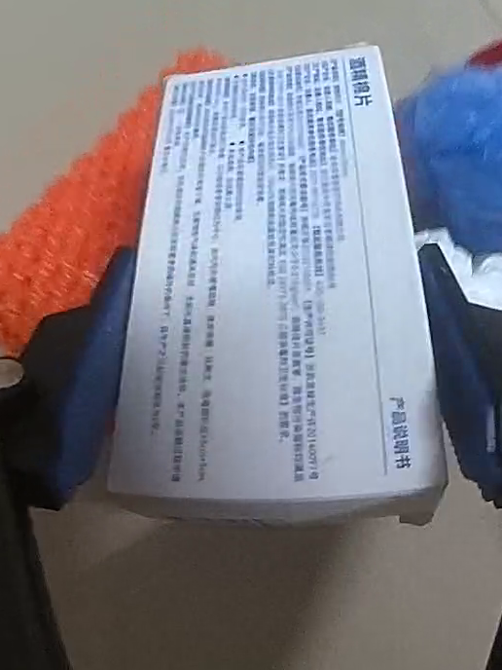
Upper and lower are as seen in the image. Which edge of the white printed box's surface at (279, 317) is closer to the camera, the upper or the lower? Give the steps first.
Normal (right, down, forward): [-0.18, -0.41, -0.89]
Result: lower
